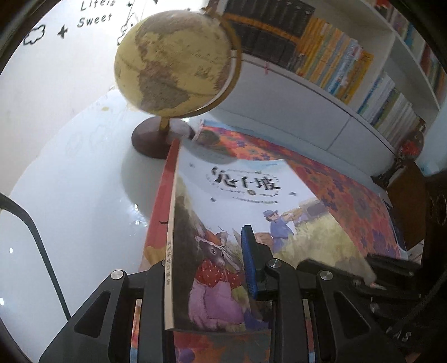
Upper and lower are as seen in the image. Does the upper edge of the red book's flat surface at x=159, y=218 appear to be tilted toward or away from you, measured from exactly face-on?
Away
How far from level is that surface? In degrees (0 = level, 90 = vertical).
6°
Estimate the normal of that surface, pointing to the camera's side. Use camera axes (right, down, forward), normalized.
[0.17, -0.62, -0.77]
